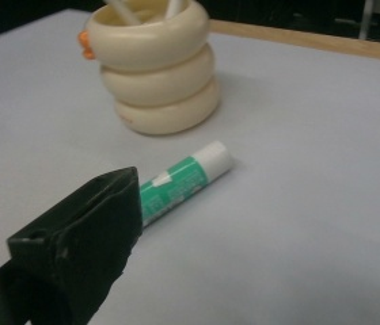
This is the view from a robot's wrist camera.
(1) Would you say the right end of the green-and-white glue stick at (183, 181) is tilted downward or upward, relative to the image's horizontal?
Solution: Upward
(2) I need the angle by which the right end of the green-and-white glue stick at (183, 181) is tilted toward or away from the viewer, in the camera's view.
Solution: Away from the viewer by 15°
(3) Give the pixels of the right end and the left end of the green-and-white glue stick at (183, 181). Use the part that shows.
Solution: (228, 151) and (134, 213)
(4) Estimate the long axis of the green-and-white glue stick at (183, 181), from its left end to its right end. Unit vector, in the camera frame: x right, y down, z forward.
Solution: [0.80, -0.51, 0.31]
